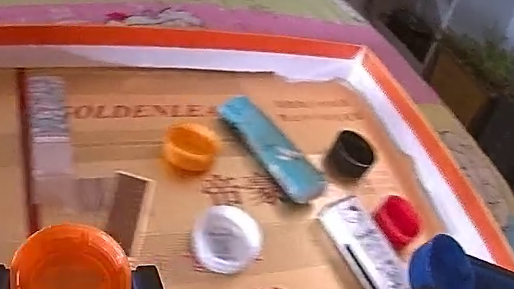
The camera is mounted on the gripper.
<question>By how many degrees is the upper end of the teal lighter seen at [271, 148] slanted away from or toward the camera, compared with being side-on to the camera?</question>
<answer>31 degrees away</answer>
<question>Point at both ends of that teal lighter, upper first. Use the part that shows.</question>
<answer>[225, 99] and [315, 199]</answer>
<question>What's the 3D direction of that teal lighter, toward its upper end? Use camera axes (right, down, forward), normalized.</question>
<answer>x=-0.58, y=-0.63, z=0.52</answer>
